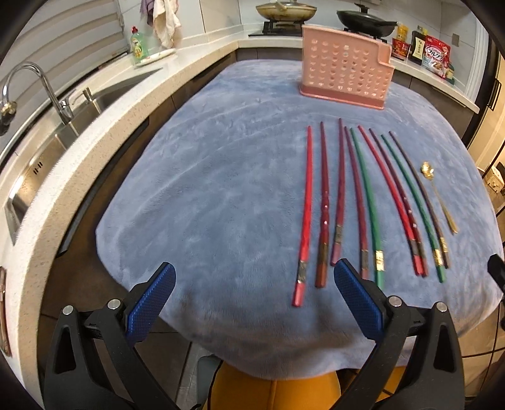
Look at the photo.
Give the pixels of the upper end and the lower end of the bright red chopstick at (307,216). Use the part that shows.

(309,125) and (296,307)

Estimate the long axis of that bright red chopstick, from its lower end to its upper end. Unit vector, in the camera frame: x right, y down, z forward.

x=0.20, y=-0.83, z=0.52

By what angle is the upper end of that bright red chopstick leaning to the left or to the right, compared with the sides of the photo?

right by 4°

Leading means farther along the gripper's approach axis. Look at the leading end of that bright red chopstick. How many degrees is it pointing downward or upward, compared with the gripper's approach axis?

up by 42°

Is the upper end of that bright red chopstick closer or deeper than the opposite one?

deeper

